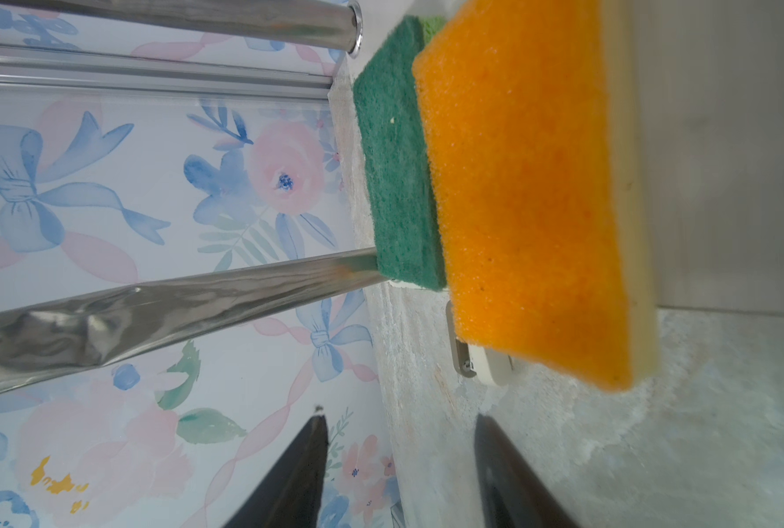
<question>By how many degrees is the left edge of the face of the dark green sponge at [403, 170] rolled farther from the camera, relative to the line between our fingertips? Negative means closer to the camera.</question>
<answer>60</answer>
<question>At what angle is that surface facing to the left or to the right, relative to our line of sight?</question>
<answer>59 degrees left</answer>
